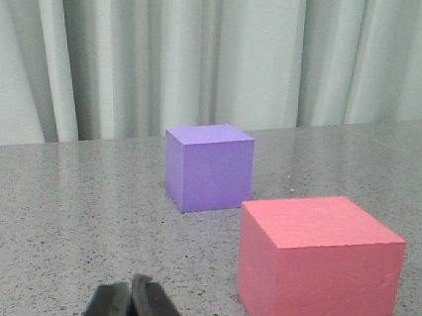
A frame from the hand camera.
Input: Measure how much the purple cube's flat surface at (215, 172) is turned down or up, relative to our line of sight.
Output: 19 degrees down
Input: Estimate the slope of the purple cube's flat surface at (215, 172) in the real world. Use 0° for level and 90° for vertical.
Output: 90 degrees
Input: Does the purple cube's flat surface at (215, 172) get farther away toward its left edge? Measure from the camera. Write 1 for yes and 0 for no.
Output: 0
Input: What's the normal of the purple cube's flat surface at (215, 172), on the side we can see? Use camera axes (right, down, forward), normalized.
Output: (0.31, 0.28, -0.91)
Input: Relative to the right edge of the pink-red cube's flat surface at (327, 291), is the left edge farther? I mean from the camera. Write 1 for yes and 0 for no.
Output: 0
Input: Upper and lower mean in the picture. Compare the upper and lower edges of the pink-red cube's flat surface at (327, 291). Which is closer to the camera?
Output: The upper edge
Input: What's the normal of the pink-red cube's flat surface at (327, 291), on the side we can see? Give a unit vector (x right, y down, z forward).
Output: (0.19, 0.28, -0.94)
